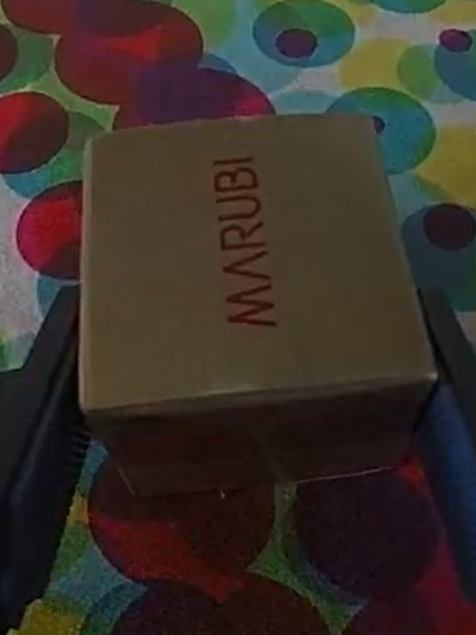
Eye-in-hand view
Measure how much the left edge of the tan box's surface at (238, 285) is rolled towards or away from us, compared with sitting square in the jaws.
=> Away by 2°
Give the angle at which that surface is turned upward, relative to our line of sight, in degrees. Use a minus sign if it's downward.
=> 27
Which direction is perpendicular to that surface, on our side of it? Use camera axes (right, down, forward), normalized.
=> (-0.04, -0.42, -0.90)
